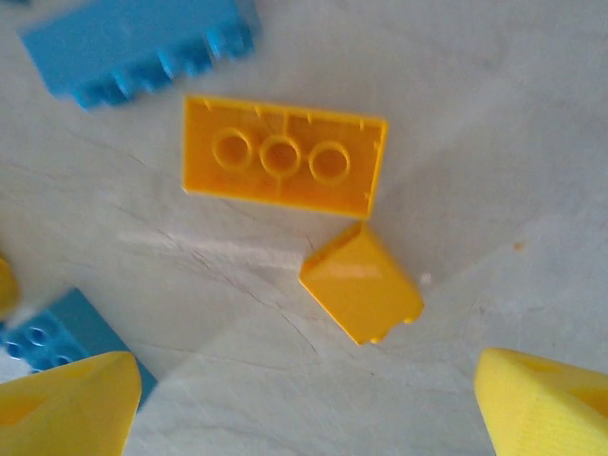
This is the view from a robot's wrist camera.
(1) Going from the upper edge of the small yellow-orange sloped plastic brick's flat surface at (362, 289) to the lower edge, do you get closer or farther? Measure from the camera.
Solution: farther
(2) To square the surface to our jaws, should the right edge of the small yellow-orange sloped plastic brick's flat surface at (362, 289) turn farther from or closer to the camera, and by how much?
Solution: turn it farther from the camera by 6°
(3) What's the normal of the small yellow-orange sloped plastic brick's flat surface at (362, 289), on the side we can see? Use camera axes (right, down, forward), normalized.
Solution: (-0.10, 0.34, -0.94)
